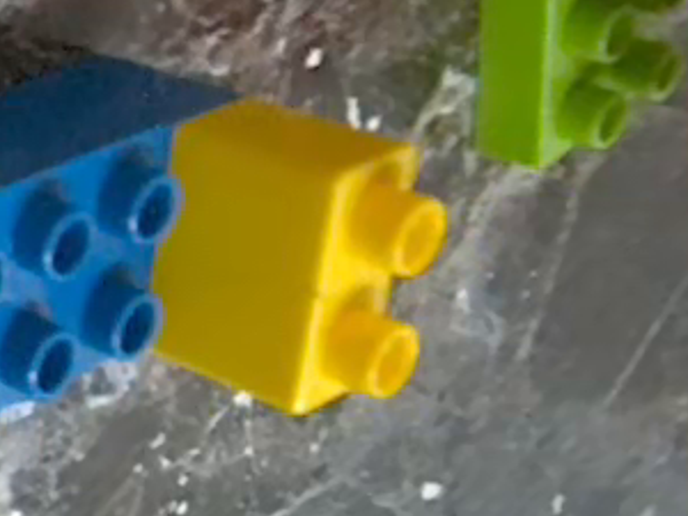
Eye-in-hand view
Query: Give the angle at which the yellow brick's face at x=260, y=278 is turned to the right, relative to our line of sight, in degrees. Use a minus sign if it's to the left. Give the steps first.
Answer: Normal (right, down, forward): (-0.46, 0.29, -0.84)
Result: -30
